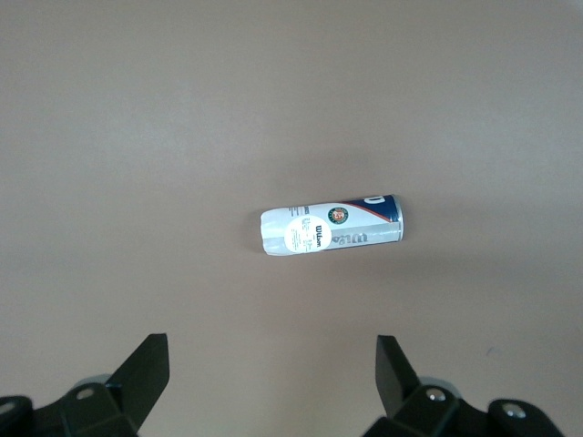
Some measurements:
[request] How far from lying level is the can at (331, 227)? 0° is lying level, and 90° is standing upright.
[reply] 2°
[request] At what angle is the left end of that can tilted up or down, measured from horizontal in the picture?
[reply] 7° down
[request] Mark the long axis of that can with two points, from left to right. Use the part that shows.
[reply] (261, 235) and (402, 218)
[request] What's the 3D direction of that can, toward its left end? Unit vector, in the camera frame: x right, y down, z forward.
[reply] x=-0.99, y=0.12, z=-0.01
